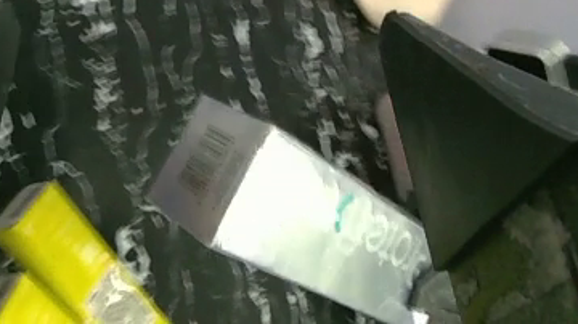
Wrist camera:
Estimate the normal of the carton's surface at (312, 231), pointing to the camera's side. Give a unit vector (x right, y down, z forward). x=0.71, y=0.35, z=-0.61
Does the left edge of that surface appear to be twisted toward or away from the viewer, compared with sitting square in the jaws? Toward
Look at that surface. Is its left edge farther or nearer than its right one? Nearer
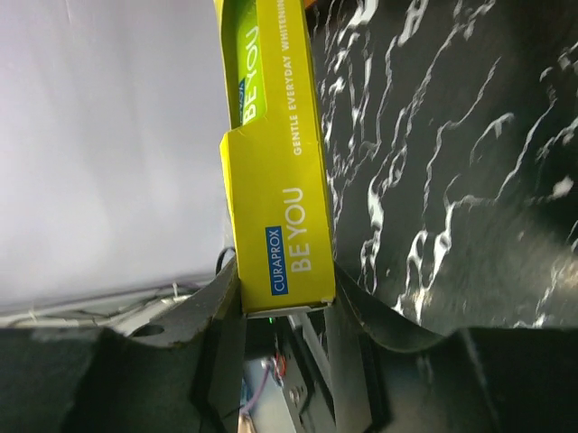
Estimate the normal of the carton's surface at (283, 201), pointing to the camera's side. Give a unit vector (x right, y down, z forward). x=-0.02, y=-0.17, z=-0.99
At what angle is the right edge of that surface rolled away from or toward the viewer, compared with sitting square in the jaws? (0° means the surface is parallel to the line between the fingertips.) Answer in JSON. {"direction": "toward", "degrees": 1}
